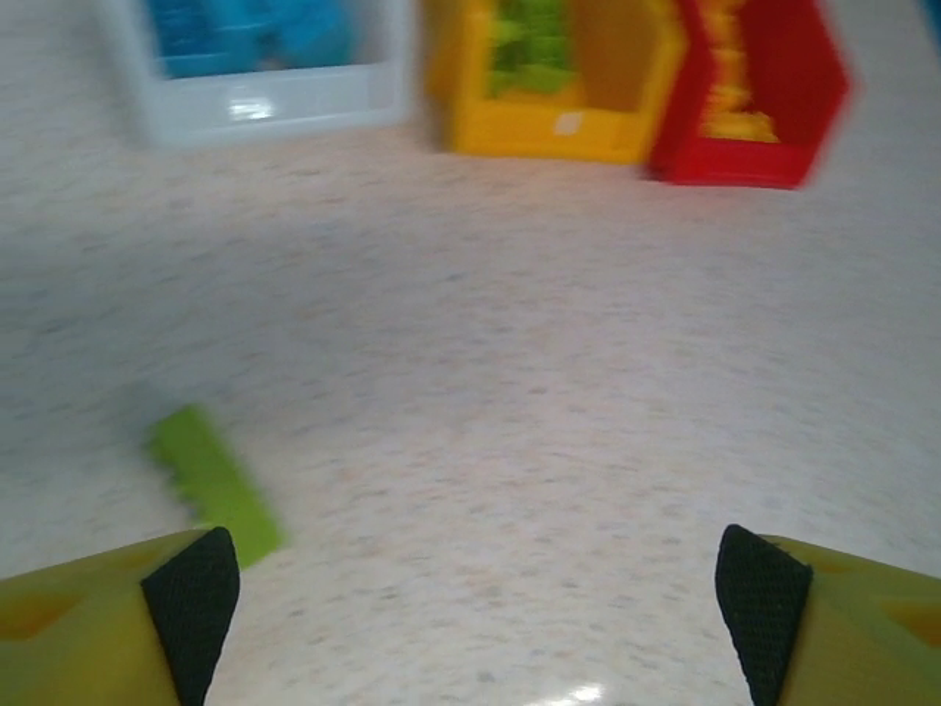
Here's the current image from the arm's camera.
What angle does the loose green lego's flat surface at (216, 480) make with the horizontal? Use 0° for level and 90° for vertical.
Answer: 1 degree
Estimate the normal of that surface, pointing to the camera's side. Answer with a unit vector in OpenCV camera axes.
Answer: x=0.35, y=-0.26, z=-0.90
